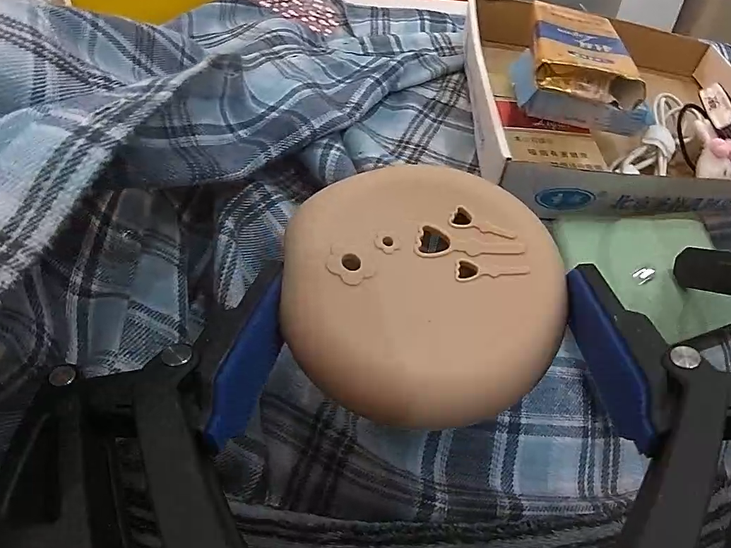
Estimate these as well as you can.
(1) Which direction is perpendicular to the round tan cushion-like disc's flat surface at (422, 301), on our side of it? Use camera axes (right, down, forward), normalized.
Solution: (0.00, -0.52, -0.86)
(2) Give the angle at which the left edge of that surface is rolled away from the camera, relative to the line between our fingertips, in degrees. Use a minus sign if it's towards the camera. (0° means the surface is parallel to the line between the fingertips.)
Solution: -5
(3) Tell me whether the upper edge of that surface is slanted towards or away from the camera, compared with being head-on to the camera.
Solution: away
